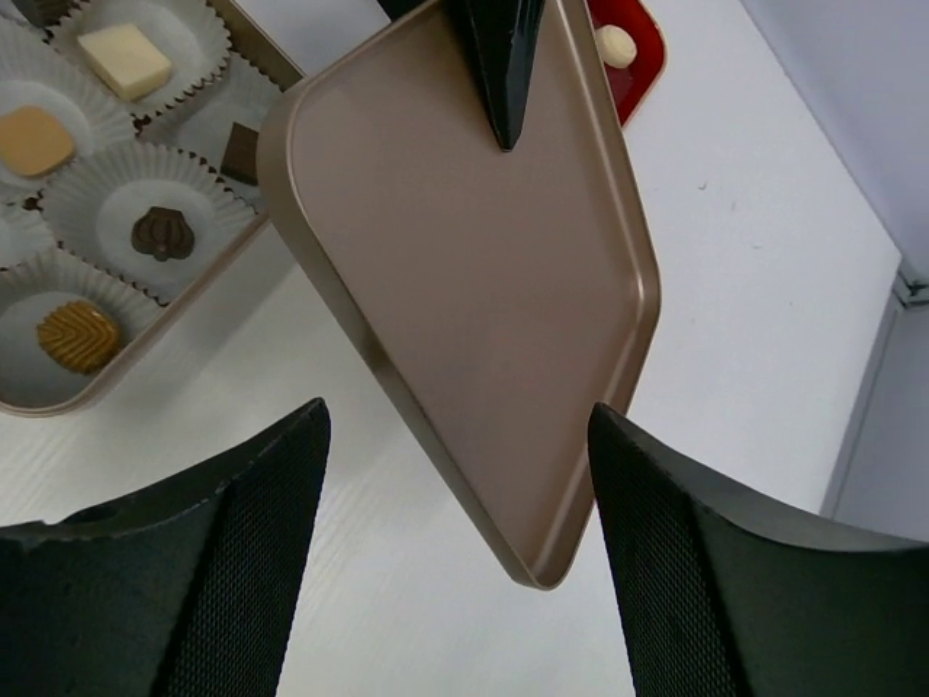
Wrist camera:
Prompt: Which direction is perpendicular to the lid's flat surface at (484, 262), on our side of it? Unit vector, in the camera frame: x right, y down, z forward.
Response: (0.81, 0.00, -0.59)

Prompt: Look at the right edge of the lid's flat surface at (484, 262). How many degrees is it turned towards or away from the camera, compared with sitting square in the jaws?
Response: away by 54°

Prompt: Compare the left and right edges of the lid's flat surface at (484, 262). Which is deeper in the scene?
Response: right

